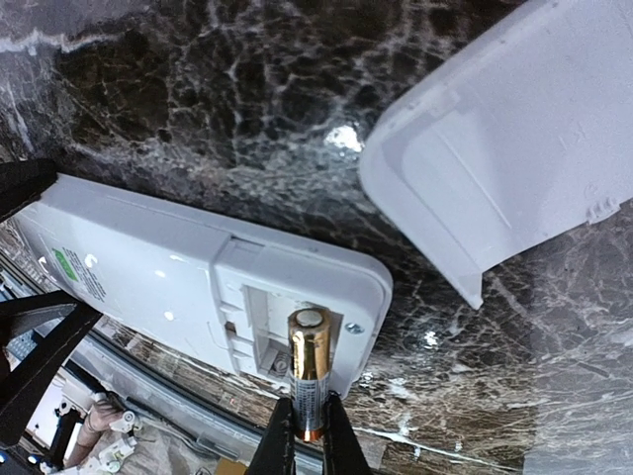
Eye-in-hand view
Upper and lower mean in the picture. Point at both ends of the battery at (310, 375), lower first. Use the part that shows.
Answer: (307, 441) and (312, 309)
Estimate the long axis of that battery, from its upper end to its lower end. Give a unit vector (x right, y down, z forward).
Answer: x=-0.03, y=0.94, z=0.35
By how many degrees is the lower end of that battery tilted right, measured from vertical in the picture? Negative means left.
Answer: -2
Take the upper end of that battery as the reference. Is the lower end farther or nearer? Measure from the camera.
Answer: farther
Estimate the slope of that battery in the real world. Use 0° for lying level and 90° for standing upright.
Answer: 23 degrees
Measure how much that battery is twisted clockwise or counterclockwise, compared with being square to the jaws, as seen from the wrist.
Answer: 2 degrees clockwise
